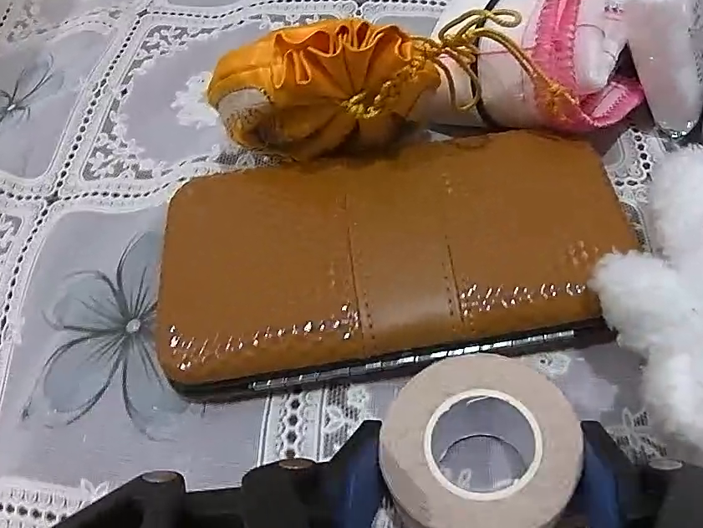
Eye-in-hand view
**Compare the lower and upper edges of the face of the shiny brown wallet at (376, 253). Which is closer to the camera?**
Lower.

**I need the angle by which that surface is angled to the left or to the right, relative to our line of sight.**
7 deg left.

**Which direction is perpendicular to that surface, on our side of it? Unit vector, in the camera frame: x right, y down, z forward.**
(-0.13, -0.55, -0.83)

